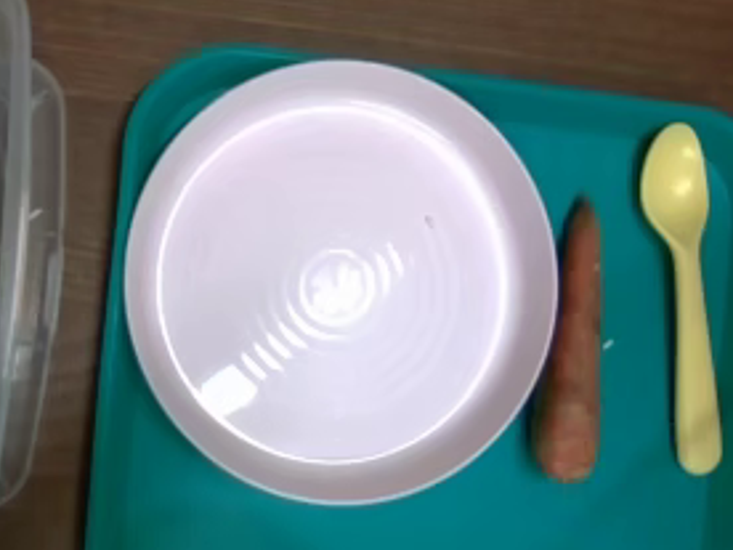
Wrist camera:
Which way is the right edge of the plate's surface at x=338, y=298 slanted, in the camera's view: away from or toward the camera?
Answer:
Away.
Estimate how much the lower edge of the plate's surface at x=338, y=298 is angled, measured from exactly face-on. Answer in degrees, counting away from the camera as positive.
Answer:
-3
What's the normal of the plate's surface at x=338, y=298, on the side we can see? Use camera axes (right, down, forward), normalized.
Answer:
[0.29, -0.07, -0.95]
